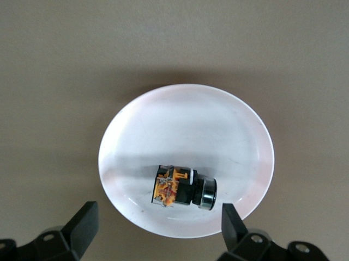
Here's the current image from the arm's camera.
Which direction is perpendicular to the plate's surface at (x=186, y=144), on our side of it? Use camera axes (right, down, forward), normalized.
(-0.01, 0.33, -0.94)
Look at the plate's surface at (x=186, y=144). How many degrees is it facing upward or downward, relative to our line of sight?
downward by 23°
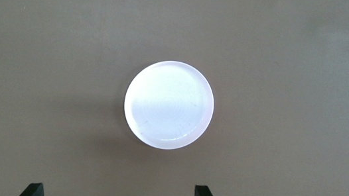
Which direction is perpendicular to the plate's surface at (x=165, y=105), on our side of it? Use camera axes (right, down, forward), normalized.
(0.18, 0.14, -0.97)
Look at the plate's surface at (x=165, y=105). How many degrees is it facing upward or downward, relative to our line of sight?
downward by 10°
